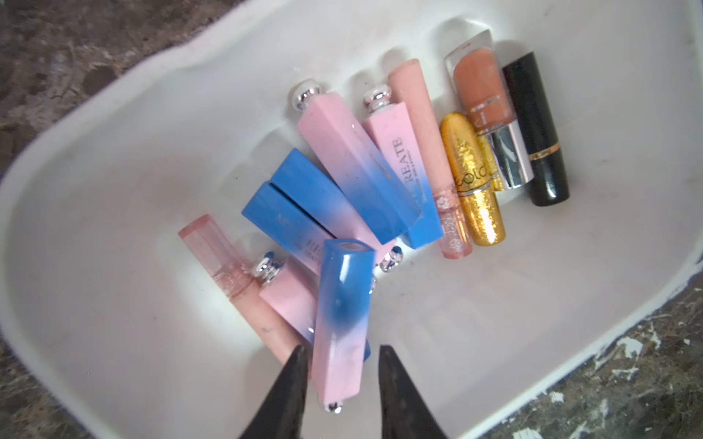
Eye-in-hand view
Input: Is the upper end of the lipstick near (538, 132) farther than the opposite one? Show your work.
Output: Ends: upper (517, 59); lower (558, 203)
Axis, lower to upper (right, down, forward): [-0.46, -0.85, -0.25]
Result: No.
